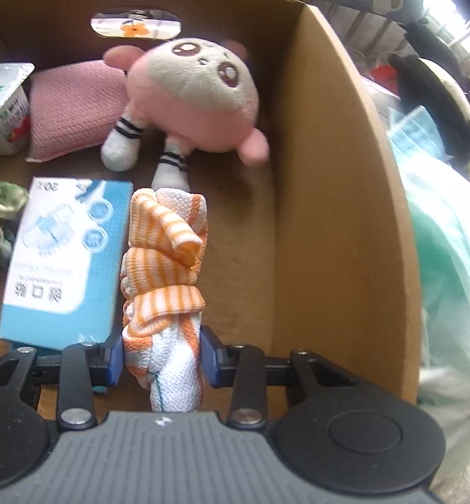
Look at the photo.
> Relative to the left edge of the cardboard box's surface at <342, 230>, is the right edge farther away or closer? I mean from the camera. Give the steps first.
Normal (right, down, forward): x=-0.94, y=-0.14, z=-0.31
Result: Closer.
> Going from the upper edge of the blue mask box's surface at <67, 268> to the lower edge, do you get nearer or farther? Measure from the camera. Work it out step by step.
Normal (right, down, forward): x=0.26, y=-0.31, z=-0.91
Result: Nearer.
